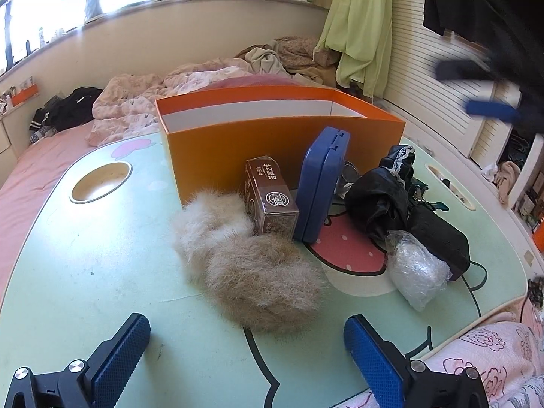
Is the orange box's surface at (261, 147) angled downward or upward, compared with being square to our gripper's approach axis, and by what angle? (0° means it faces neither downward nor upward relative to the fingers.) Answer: 35 degrees down
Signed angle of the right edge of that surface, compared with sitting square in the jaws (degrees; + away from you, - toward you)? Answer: 19
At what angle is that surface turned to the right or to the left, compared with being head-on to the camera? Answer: 25 degrees right
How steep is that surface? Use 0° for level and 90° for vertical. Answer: 89 degrees
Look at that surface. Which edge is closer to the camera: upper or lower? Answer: upper
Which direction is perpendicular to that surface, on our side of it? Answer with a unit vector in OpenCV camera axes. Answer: (0.41, 0.60, -0.69)
